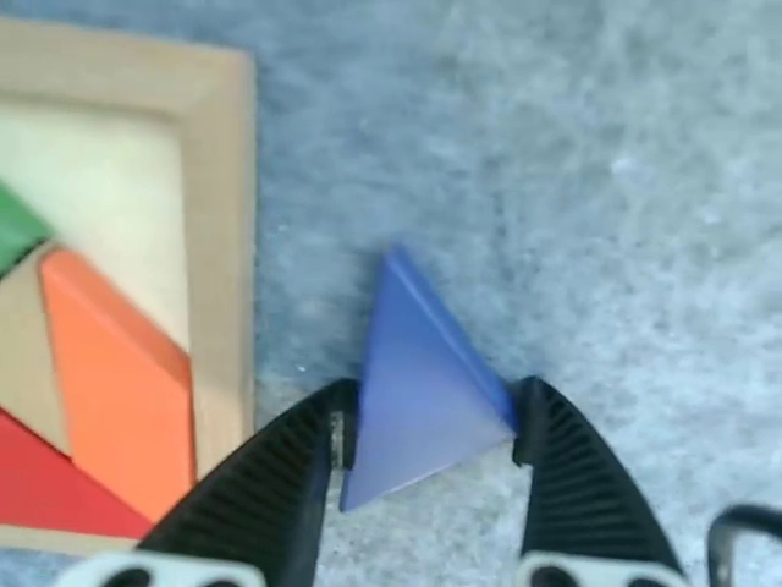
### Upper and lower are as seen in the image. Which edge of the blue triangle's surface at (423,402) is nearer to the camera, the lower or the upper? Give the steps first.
Normal (right, down, forward): (-0.09, 0.46, -0.88)
Result: Upper.

